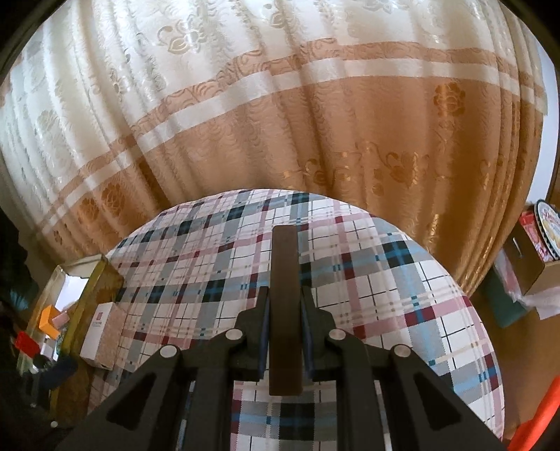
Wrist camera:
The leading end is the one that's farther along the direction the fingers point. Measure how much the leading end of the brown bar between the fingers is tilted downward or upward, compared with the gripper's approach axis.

44° upward.

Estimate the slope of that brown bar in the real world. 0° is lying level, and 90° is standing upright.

14°.

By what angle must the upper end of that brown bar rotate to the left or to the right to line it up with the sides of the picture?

Turn it 1° to the left.

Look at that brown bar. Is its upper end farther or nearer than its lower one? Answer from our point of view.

Farther.

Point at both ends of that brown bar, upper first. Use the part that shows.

(x=285, y=225) and (x=284, y=395)

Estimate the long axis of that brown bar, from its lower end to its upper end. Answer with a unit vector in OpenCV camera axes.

[0.02, -0.82, 0.57]

